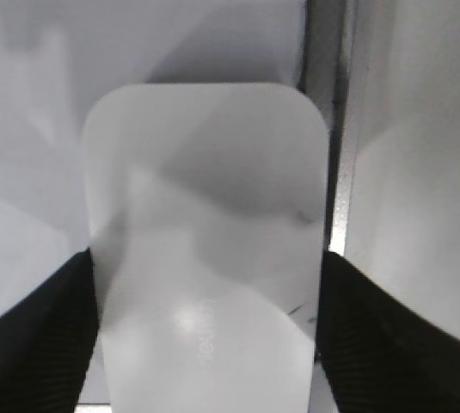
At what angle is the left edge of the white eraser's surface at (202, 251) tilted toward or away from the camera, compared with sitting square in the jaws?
3° away
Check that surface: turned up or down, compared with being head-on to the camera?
down
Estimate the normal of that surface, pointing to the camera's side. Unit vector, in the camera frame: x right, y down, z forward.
[0.03, 0.35, -0.94]
